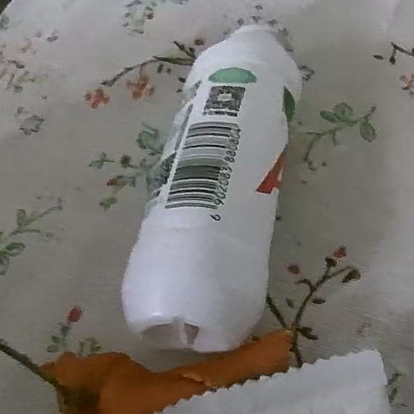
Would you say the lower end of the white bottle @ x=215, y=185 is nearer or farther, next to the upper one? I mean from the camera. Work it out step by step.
Ends: lower x=186, y=351; upper x=260, y=25
Axis, upper to lower (right, down, forward): (-0.16, 0.87, -0.47)
Result: nearer

